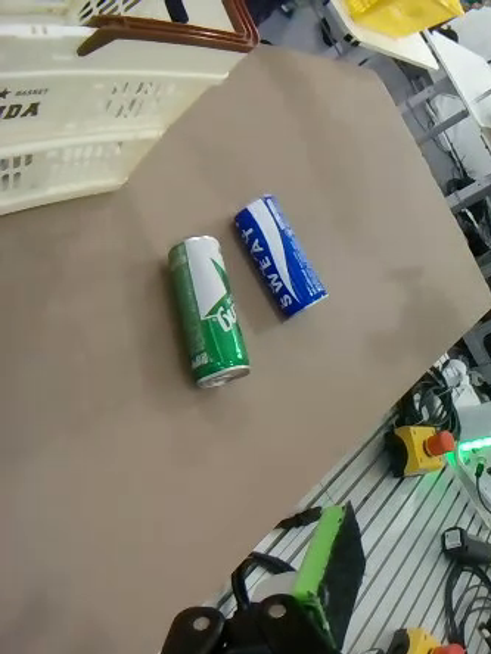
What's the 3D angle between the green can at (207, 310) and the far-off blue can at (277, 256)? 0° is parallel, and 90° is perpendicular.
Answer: 19 deg
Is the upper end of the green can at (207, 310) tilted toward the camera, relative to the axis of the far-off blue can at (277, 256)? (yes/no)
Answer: no
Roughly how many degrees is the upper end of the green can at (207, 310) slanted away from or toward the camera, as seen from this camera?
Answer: away by 18 deg
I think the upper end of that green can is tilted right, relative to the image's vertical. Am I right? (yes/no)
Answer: no
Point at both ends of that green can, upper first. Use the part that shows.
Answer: (191, 237) and (226, 383)
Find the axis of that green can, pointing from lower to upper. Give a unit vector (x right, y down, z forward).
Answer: x=-0.26, y=-0.93, z=0.25
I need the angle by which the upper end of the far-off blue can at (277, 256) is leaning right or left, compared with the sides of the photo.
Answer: left by 28 deg
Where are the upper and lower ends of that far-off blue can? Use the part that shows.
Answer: (250, 203) and (305, 308)
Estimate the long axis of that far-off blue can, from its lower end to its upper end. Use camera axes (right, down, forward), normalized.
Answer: x=-0.50, y=-0.87, z=0.04
